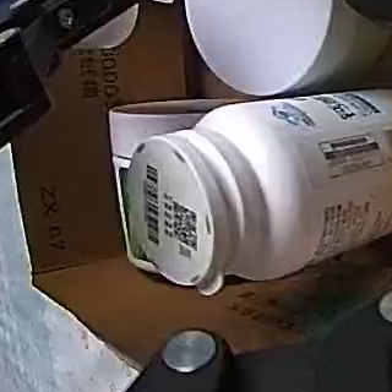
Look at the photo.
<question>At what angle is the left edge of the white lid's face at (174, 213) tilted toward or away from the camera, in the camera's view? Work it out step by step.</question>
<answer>Normal (right, down, forward): (-0.78, 0.19, -0.60)
Result: 54° away</answer>
